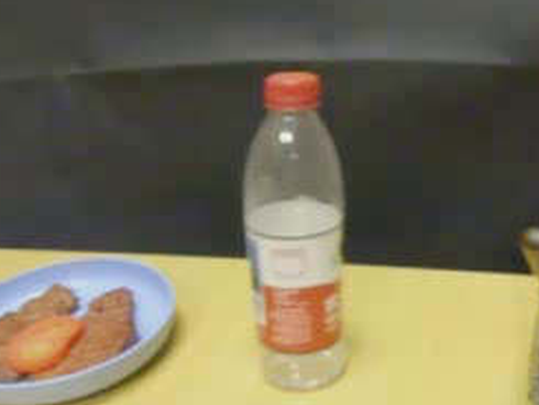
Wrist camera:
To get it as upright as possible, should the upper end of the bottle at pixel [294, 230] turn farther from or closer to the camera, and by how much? Turn it closer to the camera by 4°.
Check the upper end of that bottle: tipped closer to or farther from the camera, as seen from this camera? Closer.
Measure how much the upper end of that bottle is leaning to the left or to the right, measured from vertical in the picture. Left by 2°.
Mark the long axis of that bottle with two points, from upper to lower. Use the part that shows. [292, 71] and [305, 390]
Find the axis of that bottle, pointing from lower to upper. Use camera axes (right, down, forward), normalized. [-0.05, -0.97, -0.24]
